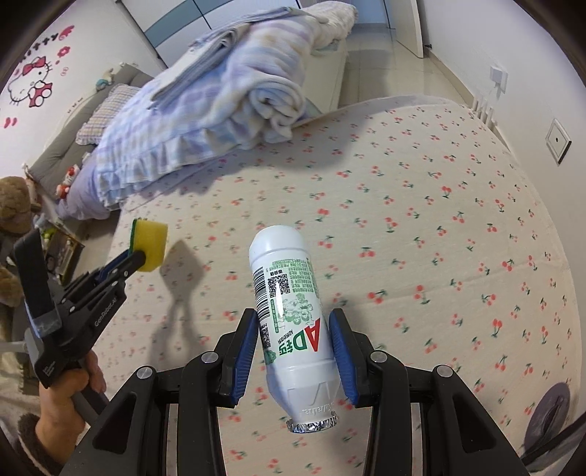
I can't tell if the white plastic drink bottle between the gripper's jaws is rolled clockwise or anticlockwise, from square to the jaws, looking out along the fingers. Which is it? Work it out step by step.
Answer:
Ends: upper 274,225; lower 317,432
Axis, lower to upper (right, down, forward): x=-0.19, y=-0.81, z=0.56
Fingers: x=0.01, y=-0.17, z=0.99
Result: anticlockwise
